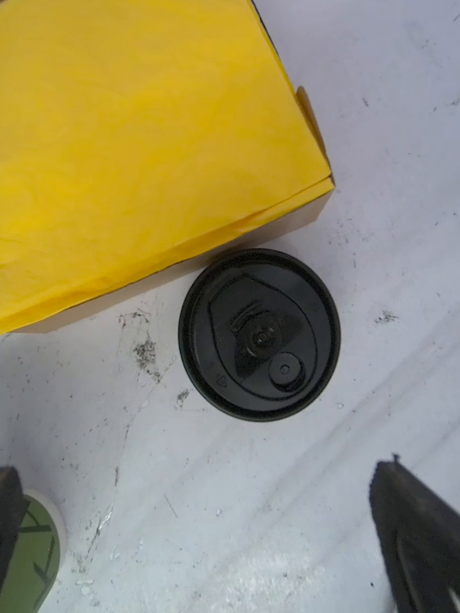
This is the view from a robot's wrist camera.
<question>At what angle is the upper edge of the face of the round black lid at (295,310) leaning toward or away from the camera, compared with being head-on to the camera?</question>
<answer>toward by 3°</answer>
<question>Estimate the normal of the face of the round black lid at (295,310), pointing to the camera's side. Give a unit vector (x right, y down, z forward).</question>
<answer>(0.00, 0.04, -1.00)</answer>
